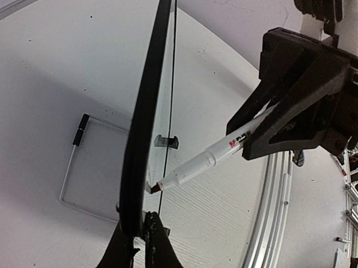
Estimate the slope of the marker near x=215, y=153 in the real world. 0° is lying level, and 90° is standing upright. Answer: 23 degrees.
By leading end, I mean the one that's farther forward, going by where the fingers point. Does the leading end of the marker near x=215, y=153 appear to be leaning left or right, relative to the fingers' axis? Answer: Right.
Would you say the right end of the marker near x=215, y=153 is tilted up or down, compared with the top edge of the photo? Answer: Up.
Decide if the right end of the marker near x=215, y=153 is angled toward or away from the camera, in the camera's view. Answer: Away.
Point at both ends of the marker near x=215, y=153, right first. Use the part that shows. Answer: x=275, y=107 and x=151, y=194
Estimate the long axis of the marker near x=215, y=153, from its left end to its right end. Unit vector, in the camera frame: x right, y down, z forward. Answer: (0.82, -0.50, 0.28)
